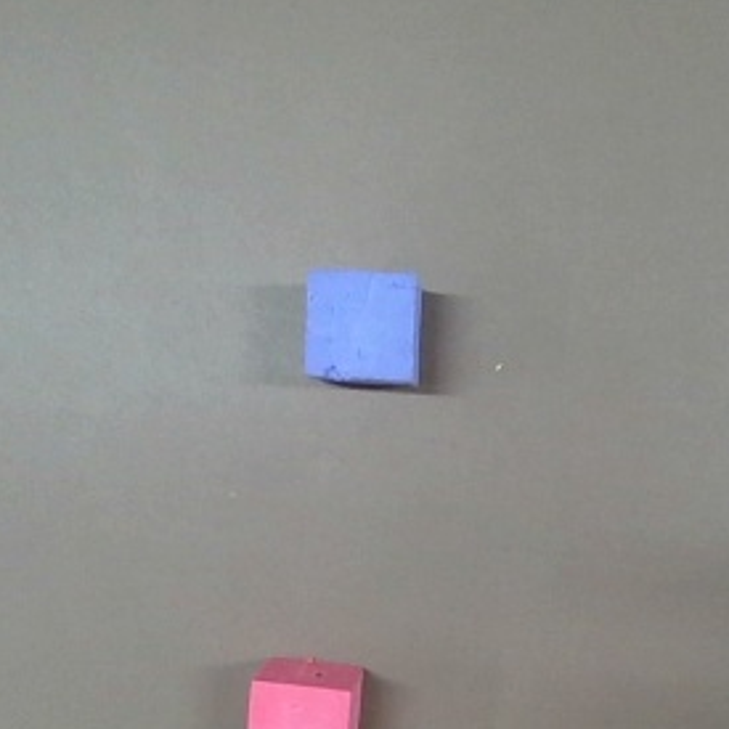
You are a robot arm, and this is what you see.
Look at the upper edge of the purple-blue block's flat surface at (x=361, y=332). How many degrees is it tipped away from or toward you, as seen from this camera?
4 deg away

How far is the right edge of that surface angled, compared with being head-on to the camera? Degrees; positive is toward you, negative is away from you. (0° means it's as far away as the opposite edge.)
8

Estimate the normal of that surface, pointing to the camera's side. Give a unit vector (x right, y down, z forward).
(-0.13, -0.04, -0.99)

